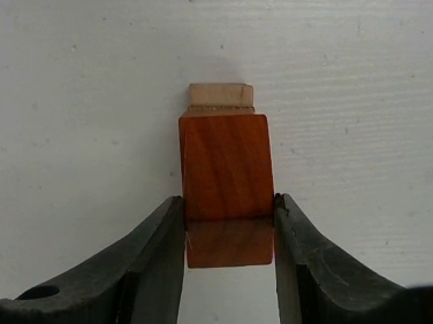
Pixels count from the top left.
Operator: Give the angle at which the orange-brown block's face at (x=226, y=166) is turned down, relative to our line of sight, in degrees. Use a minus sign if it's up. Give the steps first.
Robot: Normal (right, down, forward): (-0.02, -0.09, -1.00)
Result: -5
